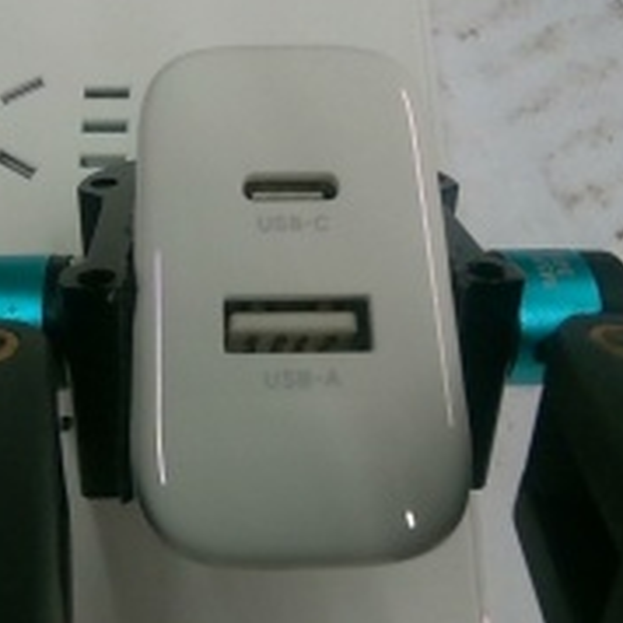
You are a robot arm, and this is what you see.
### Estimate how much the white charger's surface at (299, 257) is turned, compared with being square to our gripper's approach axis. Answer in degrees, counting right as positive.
-5

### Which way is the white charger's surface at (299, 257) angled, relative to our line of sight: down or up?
up

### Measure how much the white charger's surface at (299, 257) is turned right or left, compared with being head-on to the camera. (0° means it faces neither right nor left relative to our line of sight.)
right by 4°

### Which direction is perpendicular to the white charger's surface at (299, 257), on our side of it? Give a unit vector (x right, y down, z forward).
x=0.08, y=-0.34, z=-0.94

